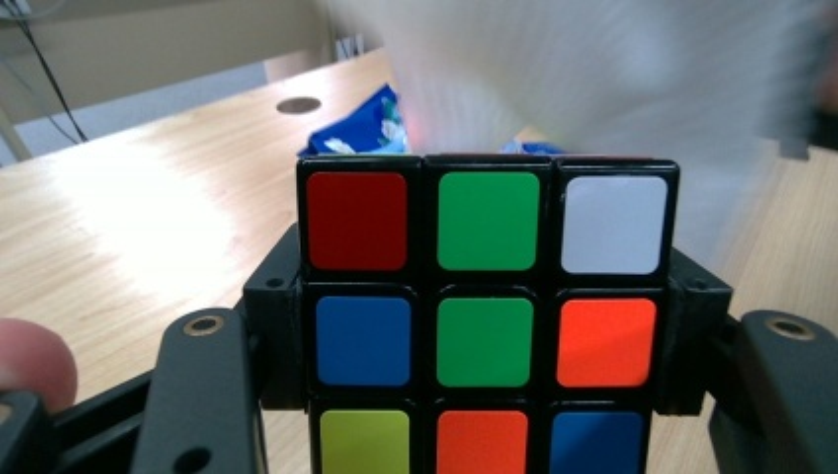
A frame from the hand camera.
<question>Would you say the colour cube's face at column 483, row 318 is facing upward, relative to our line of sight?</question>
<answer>no</answer>
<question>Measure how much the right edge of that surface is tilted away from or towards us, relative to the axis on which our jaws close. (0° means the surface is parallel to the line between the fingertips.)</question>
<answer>towards by 2°</answer>
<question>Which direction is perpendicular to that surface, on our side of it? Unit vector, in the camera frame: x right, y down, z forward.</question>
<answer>[-0.04, 0.15, -0.99]</answer>
